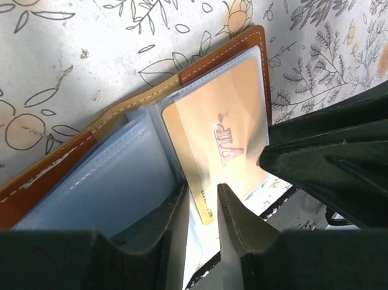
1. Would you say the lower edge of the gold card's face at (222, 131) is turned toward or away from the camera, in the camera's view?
Away from the camera
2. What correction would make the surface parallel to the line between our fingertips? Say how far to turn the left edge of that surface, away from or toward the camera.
Turn it away from the camera by 40 degrees
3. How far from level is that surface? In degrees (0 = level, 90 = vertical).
2 degrees
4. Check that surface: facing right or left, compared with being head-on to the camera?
Right
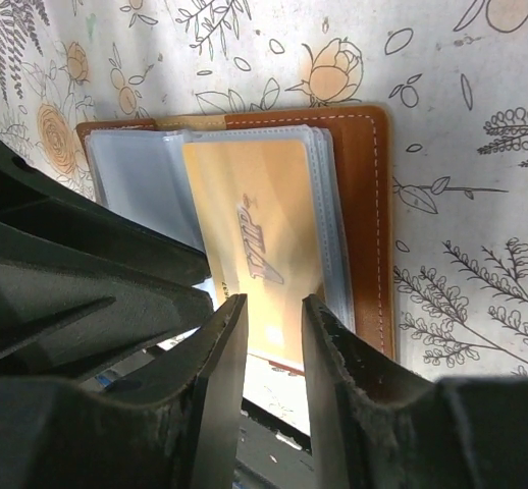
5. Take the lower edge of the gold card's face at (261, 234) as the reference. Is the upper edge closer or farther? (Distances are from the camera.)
Closer
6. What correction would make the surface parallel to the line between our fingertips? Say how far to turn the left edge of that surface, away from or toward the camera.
Turn it toward the camera by 35 degrees
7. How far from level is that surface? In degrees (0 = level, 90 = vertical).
3 degrees
